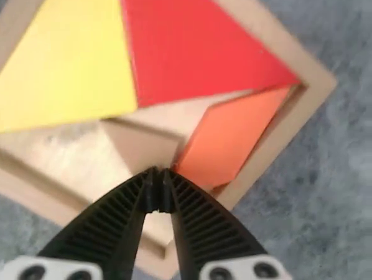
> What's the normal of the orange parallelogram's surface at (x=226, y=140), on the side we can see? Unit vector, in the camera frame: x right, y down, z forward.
(0.14, 0.34, -0.93)
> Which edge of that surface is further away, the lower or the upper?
Lower.
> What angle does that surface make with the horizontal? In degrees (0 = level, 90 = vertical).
2°.
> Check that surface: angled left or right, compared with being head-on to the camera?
Right.
